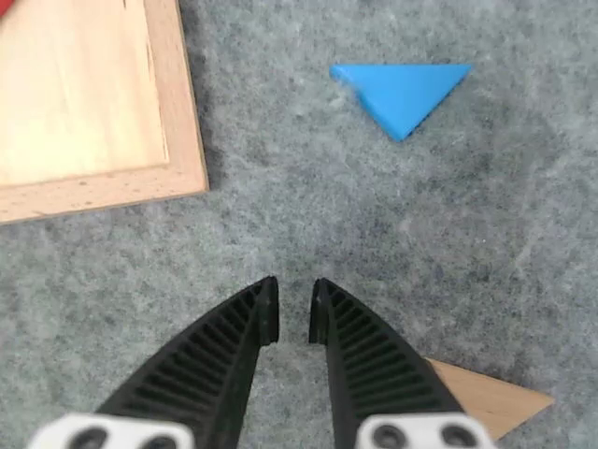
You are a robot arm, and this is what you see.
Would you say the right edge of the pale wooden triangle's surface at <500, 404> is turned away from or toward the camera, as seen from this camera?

Away.

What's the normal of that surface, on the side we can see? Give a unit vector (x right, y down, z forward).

x=0.14, y=-0.09, z=-0.99

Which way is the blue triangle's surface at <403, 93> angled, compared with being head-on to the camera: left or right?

Right.

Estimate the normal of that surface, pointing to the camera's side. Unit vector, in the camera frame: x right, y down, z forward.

x=0.08, y=0.03, z=-1.00

